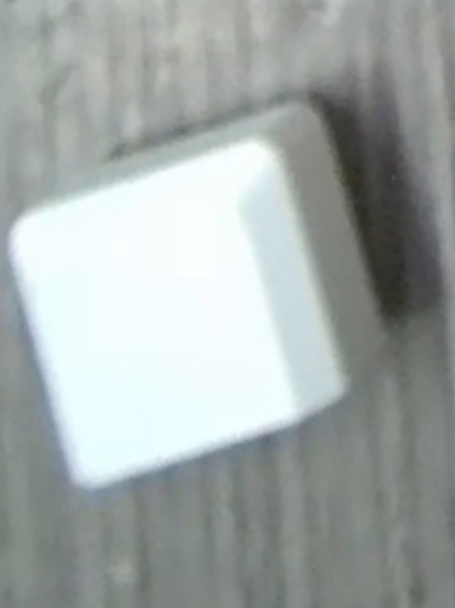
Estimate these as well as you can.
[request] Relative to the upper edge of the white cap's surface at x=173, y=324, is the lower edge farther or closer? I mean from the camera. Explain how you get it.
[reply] Normal (right, down, forward): x=-0.42, y=0.44, z=-0.80
Result: Farther.
